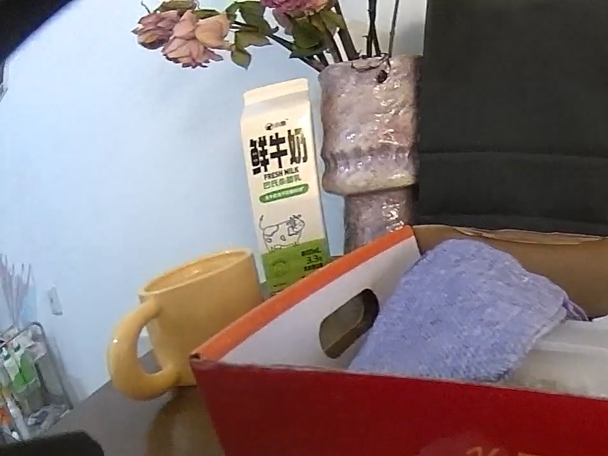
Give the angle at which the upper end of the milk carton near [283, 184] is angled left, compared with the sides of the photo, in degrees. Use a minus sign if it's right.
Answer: 9
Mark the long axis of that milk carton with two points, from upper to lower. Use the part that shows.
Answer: [270, 84] and [302, 284]
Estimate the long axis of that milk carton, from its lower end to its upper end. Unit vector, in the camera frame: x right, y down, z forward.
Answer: [-0.22, -0.97, -0.11]
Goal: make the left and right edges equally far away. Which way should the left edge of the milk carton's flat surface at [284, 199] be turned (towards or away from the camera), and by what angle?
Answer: Turn it towards the camera by 5 degrees
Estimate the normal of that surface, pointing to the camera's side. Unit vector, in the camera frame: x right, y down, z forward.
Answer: [-0.04, 0.13, -0.99]
